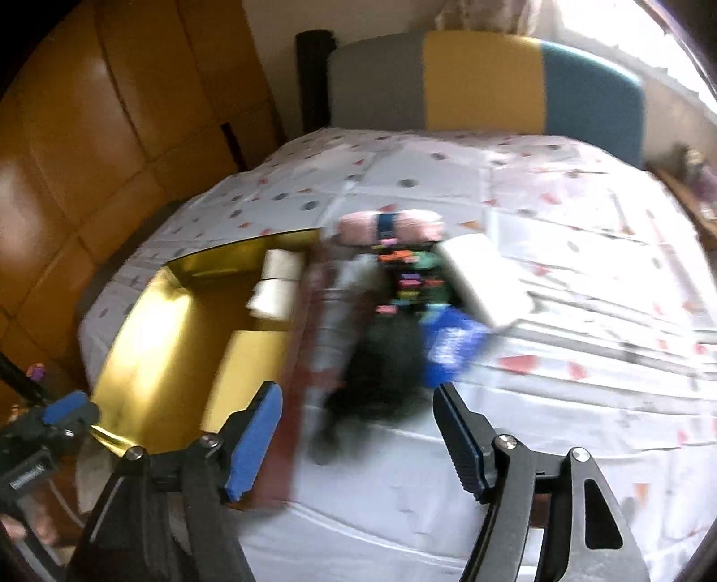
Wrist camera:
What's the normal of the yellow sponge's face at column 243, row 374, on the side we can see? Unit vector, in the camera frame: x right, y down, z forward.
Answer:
(-0.20, -0.65, -0.73)
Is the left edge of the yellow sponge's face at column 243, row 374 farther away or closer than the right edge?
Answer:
Farther away
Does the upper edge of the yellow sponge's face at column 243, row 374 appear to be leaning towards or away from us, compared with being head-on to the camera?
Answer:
Away
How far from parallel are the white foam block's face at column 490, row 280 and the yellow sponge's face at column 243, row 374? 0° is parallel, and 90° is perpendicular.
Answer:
21°
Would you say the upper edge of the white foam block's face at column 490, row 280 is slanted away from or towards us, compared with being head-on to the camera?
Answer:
Away
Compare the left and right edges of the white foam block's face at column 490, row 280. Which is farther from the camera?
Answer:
Right
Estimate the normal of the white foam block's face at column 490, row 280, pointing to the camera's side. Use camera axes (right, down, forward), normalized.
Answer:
(0.12, -0.51, -0.85)
